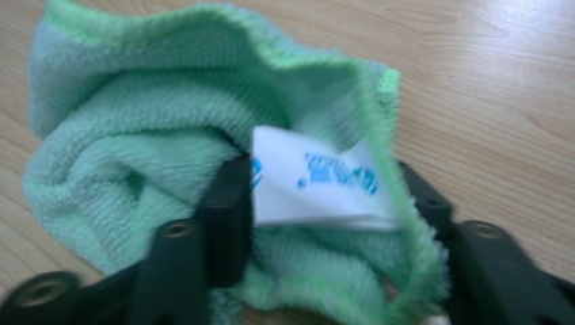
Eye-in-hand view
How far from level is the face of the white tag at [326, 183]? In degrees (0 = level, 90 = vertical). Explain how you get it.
Normal (right, down, forward): x=-0.01, y=-0.50, z=-0.87
Up: x=-0.09, y=-0.48, z=-0.87
Result: 5 degrees
